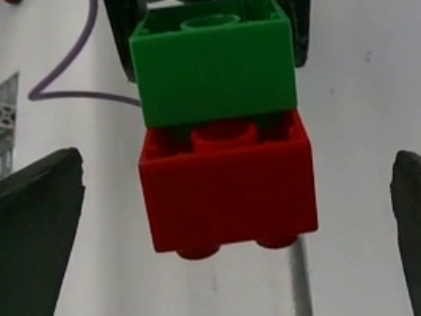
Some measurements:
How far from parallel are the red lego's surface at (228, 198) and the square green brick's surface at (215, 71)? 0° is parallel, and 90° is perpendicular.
2 deg.
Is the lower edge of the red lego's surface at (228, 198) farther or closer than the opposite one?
Farther.
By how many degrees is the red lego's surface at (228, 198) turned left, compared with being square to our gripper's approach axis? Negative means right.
-4
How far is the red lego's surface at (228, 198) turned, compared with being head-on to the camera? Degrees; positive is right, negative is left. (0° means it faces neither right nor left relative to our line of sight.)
0
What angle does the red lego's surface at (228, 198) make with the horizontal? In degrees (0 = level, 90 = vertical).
58 deg.
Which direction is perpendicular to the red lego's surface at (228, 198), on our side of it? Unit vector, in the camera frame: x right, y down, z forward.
[-0.03, 0.44, -0.90]
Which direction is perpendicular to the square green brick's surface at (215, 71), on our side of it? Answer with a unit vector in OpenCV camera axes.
[-0.01, 0.41, -0.91]
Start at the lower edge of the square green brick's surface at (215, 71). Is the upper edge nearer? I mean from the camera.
Yes.
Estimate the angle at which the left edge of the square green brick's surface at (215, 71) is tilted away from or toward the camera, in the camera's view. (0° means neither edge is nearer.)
0 deg.
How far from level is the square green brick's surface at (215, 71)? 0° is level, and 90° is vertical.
58 deg.
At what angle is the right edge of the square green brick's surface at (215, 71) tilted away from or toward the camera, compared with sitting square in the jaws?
Away by 4 deg.
